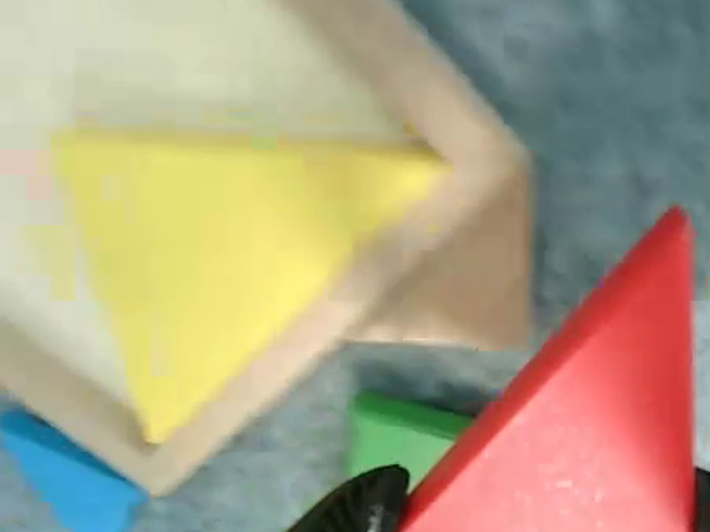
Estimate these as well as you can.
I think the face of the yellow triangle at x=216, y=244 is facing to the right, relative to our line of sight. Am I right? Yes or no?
no
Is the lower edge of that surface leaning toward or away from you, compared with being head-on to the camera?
away from me
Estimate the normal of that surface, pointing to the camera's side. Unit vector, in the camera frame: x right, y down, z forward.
x=-0.29, y=0.46, z=-0.84
